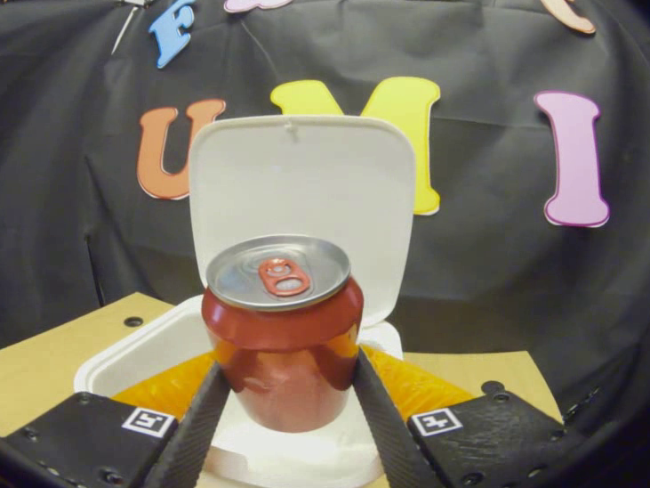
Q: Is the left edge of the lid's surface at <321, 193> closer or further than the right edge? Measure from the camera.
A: Further
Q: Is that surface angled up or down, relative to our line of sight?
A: Down
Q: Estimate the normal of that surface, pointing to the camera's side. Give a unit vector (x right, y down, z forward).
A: x=-0.19, y=0.33, z=-0.92
